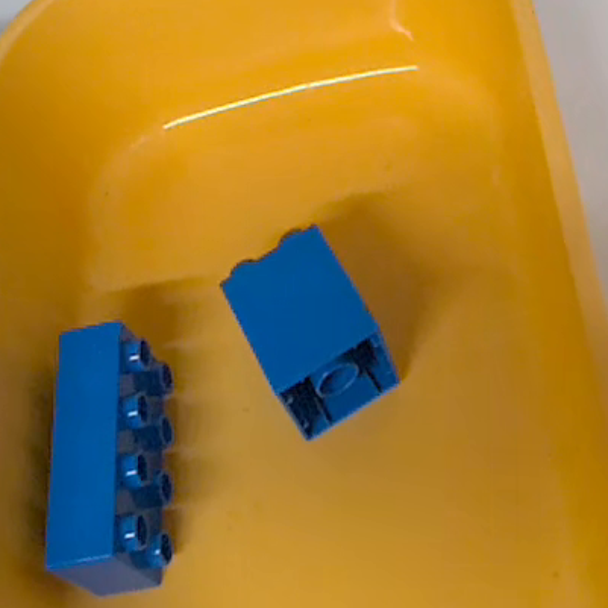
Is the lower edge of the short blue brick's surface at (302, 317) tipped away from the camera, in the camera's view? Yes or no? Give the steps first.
Normal (right, down, forward): [-0.29, -0.46, -0.84]
Result: no
